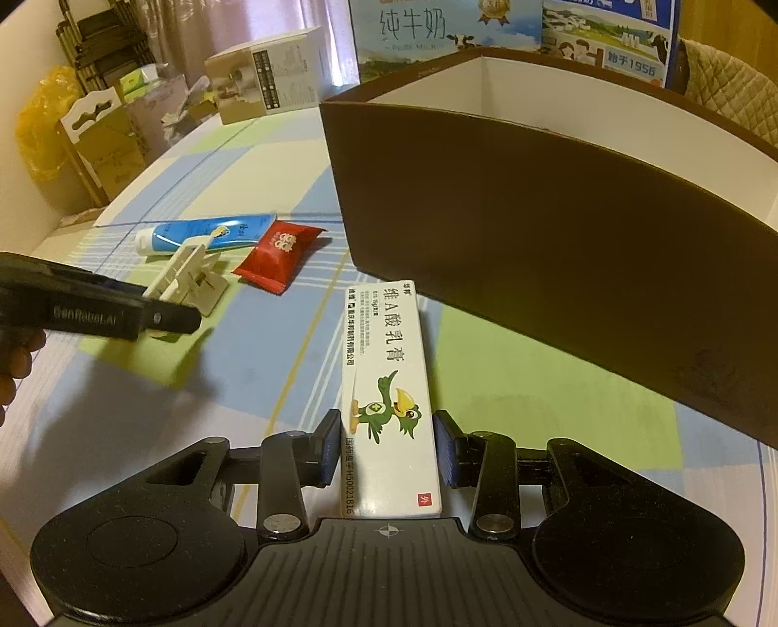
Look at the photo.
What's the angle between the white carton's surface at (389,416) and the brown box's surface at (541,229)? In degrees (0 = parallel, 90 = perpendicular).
90 deg

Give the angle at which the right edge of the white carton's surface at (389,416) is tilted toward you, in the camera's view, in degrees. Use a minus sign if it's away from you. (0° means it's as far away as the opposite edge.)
5

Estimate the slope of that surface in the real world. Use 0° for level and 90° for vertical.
1 deg

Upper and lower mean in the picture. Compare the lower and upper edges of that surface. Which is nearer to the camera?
the lower edge

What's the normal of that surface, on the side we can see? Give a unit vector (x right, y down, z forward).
x=-0.08, y=-0.64, z=-0.76

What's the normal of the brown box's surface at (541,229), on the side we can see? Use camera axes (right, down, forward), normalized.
x=-0.53, y=0.68, z=-0.51

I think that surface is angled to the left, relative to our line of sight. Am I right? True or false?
true

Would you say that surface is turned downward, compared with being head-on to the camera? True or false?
true

